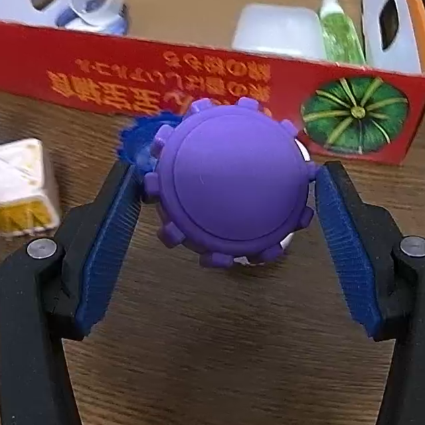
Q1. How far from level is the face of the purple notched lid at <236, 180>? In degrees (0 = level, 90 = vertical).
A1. 26 deg.

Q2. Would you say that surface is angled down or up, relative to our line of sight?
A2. Up.

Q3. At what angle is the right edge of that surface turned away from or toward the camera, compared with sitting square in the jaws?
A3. 10 deg away.

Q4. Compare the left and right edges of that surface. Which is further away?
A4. Right.

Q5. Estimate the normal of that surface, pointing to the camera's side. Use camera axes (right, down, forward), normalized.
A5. (0.14, -0.17, -0.97)

